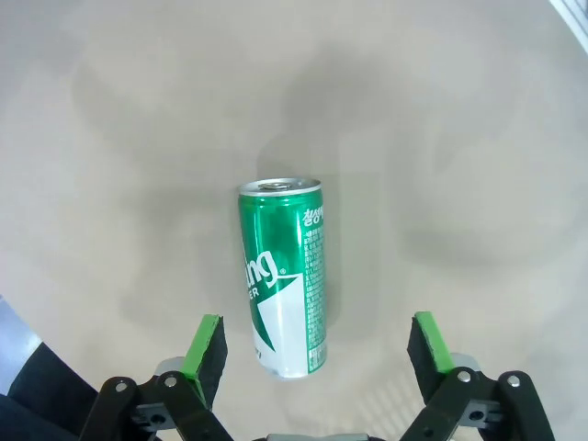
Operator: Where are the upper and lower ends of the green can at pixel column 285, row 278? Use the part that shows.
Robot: column 279, row 178 and column 293, row 377
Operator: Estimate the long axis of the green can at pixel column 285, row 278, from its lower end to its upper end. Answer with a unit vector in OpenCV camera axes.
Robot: x=-0.06, y=-0.97, z=-0.25
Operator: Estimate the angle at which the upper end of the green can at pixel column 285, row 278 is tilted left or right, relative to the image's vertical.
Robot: left by 4°
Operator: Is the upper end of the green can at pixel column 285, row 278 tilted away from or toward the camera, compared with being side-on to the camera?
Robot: toward
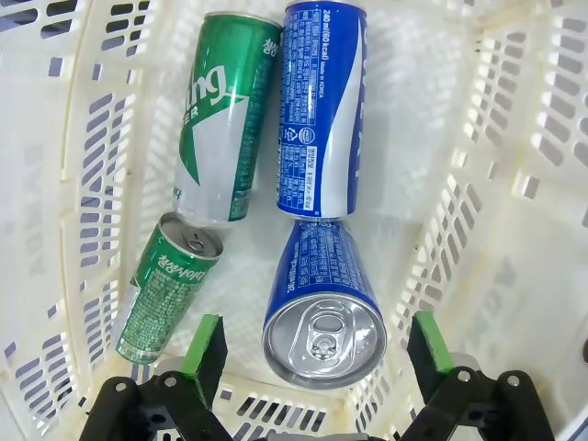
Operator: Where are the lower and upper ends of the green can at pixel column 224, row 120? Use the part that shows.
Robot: column 207, row 227 and column 247, row 14
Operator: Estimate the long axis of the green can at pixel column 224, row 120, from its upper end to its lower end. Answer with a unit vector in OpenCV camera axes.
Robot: x=-0.21, y=0.93, z=0.31
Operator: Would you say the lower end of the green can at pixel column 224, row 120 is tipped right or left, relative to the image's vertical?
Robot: left
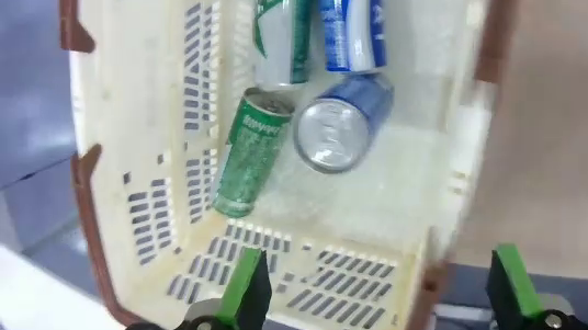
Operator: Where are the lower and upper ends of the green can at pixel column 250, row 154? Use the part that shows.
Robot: column 232, row 217 and column 270, row 92
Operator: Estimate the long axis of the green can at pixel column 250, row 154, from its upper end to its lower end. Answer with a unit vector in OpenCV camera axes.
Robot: x=-0.30, y=0.82, z=0.48
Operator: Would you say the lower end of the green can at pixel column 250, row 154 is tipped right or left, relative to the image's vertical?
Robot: left
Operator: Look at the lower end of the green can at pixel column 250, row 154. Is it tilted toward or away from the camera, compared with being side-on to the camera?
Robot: away
